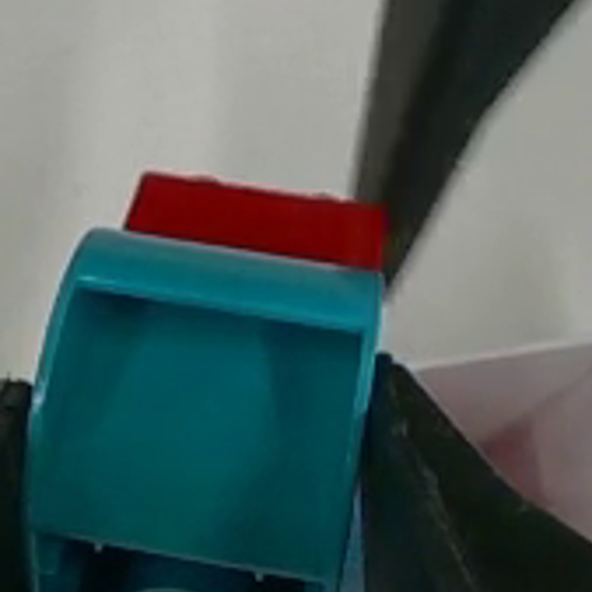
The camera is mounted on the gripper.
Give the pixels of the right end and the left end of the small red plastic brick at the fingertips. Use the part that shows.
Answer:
column 386, row 239 and column 127, row 202
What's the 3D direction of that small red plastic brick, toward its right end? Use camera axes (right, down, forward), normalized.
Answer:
[0.99, 0.14, -0.01]
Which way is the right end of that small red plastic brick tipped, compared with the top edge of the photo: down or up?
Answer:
Down.
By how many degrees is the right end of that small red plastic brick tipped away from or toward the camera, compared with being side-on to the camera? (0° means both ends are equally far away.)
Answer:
3° toward the camera.
